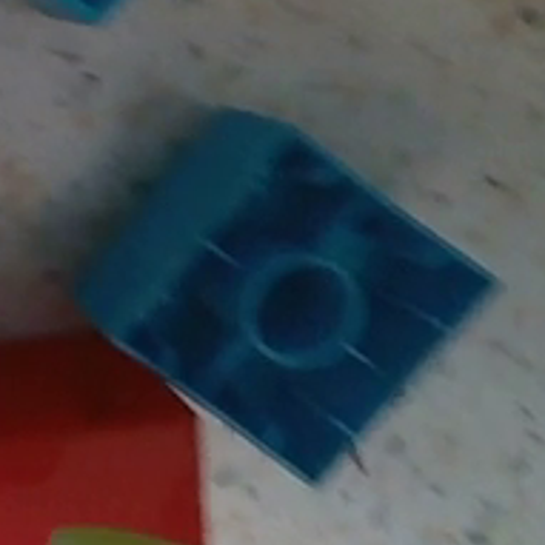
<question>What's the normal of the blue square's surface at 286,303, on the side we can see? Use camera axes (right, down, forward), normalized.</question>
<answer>(0.40, 0.24, -0.89)</answer>
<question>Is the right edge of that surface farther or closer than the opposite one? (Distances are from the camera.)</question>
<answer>Farther</answer>
